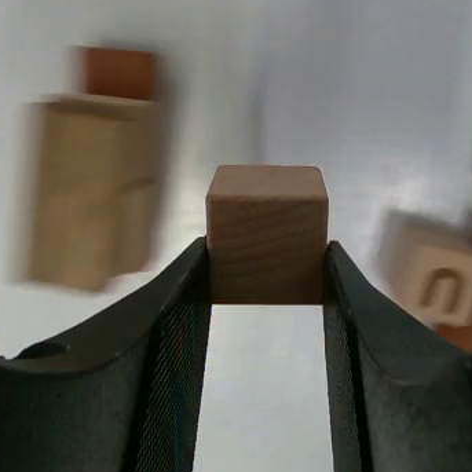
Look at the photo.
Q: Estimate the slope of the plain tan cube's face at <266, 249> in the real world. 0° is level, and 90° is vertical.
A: 8 deg
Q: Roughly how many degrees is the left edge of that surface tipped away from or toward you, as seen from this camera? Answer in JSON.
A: {"direction": "away", "degrees": 3}
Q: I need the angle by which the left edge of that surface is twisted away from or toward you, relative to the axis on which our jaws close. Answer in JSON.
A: {"direction": "none", "degrees": 0}
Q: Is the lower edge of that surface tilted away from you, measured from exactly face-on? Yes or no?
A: yes
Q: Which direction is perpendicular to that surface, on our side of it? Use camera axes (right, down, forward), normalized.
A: x=-0.10, y=0.41, z=-0.91
